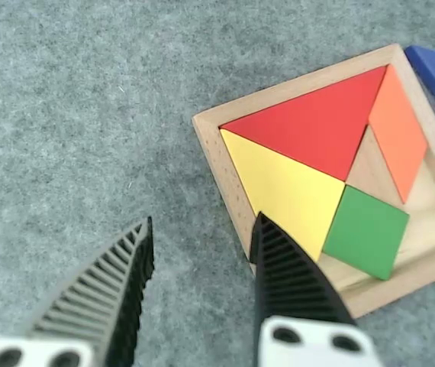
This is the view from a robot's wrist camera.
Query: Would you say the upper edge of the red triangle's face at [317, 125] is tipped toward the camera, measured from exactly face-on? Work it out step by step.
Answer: Normal (right, down, forward): (0.14, -0.11, -0.98)
Result: no
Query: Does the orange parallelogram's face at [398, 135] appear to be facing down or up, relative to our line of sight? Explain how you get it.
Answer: Normal (right, down, forward): (0.15, -0.10, -0.98)
Result: up
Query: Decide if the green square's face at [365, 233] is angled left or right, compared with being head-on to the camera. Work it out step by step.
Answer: Normal (right, down, forward): (0.14, -0.11, -0.98)
Result: right
